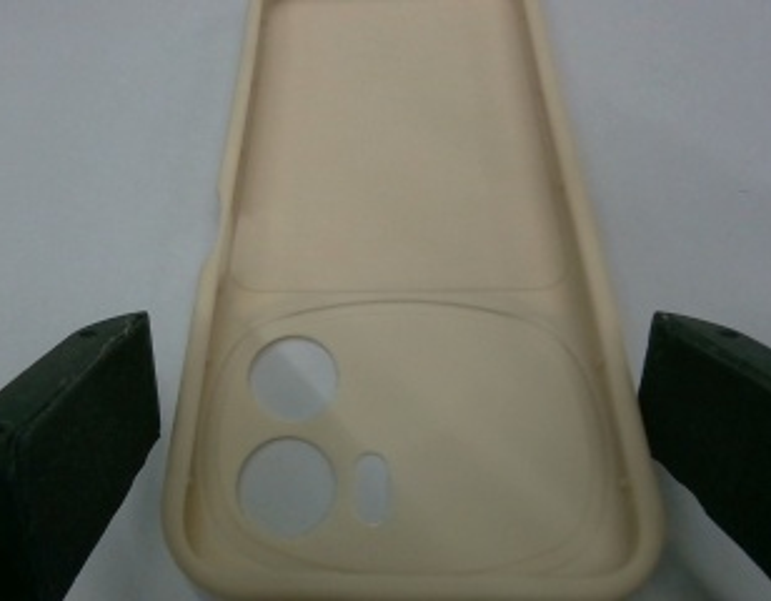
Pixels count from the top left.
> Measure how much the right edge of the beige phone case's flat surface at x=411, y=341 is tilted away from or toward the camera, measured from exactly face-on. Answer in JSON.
{"direction": "away", "degrees": 2}
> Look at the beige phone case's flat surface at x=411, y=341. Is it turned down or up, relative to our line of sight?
Up.
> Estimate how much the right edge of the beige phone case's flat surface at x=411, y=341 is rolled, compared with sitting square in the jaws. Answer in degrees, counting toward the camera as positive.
4
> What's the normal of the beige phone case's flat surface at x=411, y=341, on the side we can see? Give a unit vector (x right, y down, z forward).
[-0.01, -0.44, -0.90]
